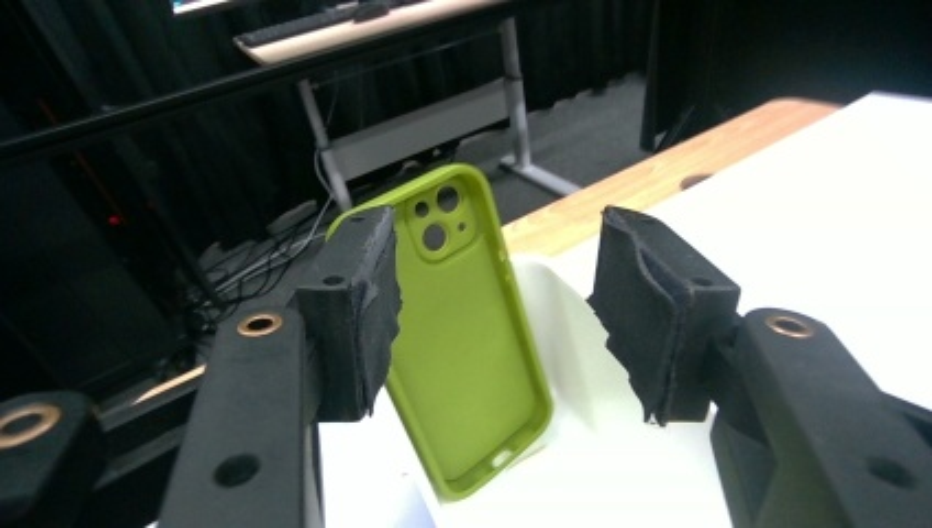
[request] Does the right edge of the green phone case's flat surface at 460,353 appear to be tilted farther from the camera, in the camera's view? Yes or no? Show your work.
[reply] Normal (right, down, forward): x=0.57, y=0.14, z=-0.81
Result: Yes.
